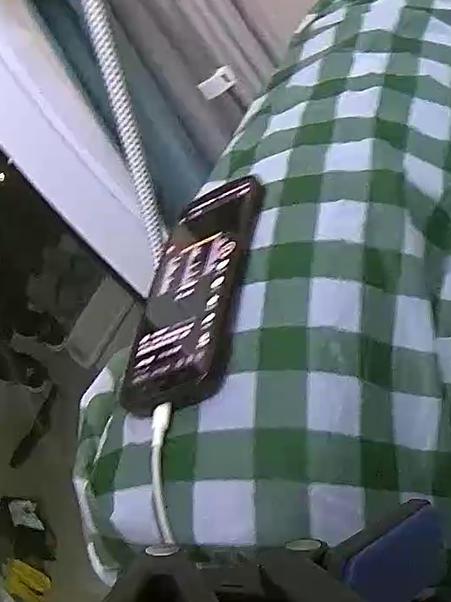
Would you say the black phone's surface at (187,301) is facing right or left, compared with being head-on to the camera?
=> Left
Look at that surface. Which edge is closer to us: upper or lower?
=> Lower
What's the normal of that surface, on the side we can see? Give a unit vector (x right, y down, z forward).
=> (-0.59, -0.59, -0.55)
